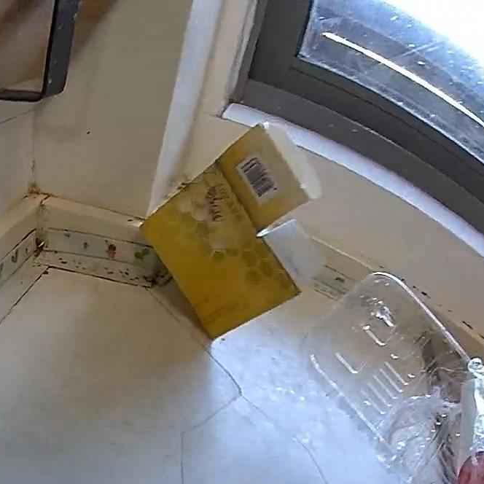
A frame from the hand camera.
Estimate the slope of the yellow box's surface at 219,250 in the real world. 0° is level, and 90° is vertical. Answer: 84 degrees
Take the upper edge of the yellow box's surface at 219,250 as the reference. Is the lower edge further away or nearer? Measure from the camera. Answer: further away
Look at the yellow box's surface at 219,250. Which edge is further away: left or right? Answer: left
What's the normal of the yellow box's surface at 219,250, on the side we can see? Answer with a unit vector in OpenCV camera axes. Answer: (-0.43, 0.15, -0.89)
